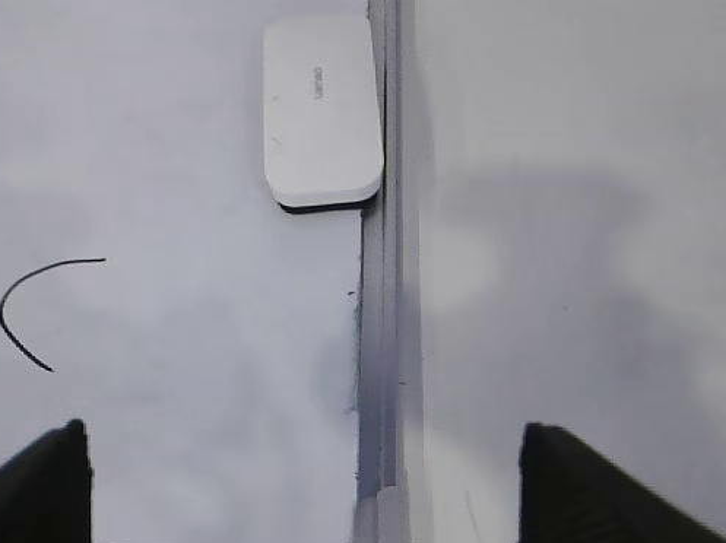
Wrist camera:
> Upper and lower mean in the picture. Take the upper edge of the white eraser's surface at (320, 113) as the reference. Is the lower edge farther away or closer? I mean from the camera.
Closer
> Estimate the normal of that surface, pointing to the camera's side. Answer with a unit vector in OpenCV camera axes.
x=-0.02, y=-0.54, z=-0.84
